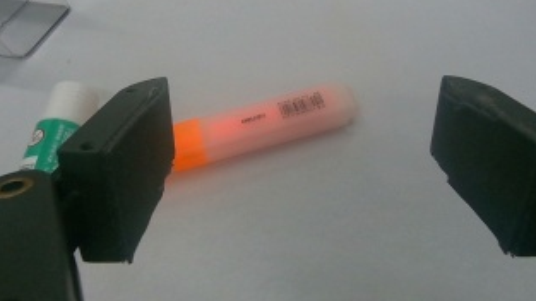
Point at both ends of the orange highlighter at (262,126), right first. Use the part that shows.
(354,101) and (168,151)
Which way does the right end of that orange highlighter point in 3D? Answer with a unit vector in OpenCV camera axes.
(0.96, -0.27, 0.06)
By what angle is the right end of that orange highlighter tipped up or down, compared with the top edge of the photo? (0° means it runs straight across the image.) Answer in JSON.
{"direction": "up", "degrees": 15}
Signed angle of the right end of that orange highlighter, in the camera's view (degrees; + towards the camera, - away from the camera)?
-4
